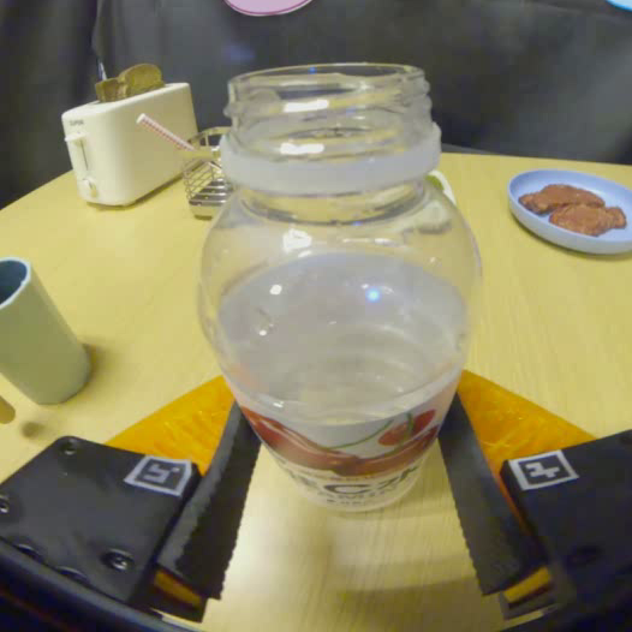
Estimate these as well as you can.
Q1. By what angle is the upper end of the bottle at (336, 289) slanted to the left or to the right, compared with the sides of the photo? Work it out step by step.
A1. Ends: upper (315, 65); lower (364, 509)
Result: Left by 6°.

